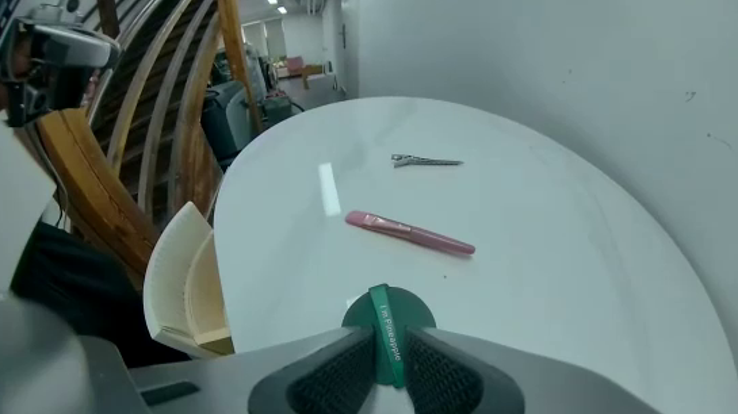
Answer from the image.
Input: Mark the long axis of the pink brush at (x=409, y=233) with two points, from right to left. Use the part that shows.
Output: (x=474, y=253) and (x=346, y=214)
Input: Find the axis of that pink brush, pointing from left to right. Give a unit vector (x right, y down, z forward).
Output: (0.89, 0.25, -0.39)
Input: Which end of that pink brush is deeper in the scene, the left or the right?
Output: the left end
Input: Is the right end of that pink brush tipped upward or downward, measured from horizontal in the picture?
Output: downward
